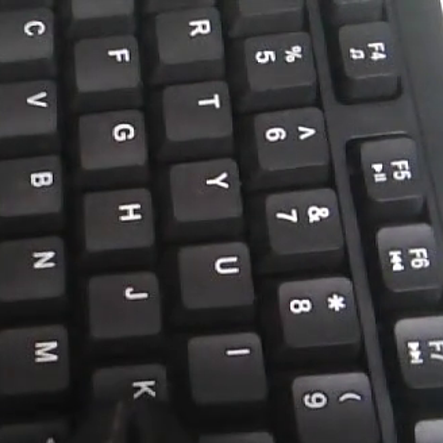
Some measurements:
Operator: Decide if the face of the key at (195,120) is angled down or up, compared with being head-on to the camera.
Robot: Up.
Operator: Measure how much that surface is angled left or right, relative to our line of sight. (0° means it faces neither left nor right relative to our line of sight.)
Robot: 2° right.
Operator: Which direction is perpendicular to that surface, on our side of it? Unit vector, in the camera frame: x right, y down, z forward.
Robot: x=0.07, y=-0.35, z=-0.94
